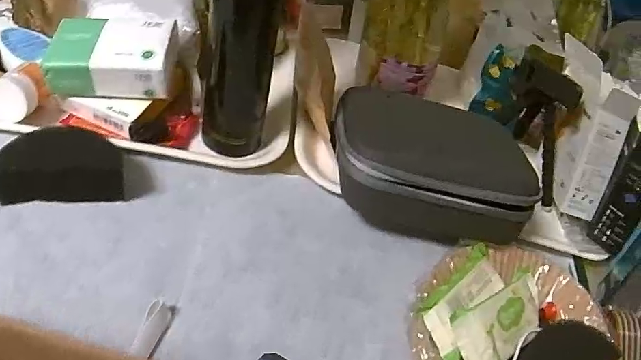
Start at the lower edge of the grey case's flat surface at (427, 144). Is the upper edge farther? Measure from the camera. Yes
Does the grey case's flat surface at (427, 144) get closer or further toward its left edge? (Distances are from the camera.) Closer
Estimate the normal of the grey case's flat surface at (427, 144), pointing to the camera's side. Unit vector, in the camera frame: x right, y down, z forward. (0.16, -0.77, -0.62)
